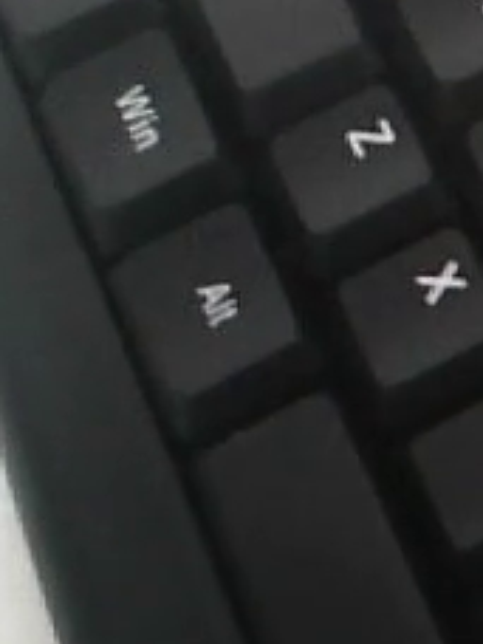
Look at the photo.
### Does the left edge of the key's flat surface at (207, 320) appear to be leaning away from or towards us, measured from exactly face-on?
Away

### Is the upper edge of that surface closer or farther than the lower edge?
Farther

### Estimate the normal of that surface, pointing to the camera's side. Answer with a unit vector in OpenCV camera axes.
[-0.53, -0.27, -0.81]

